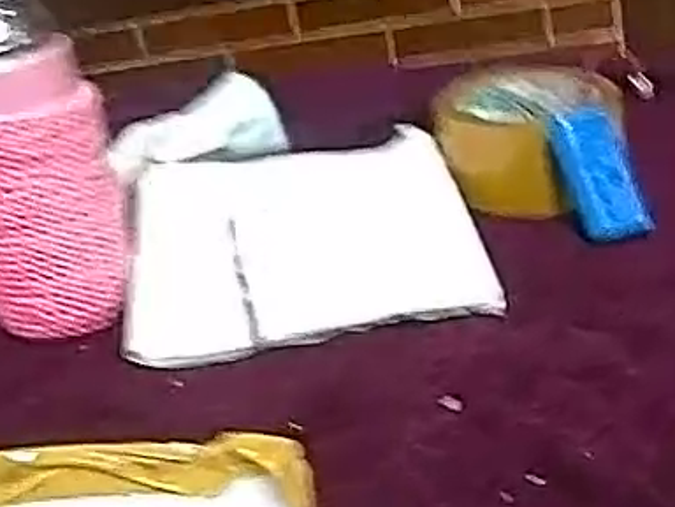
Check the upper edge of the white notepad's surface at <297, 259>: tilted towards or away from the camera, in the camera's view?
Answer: away
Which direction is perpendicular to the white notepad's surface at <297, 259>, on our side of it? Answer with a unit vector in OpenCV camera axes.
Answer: x=-0.11, y=-0.86, z=-0.50
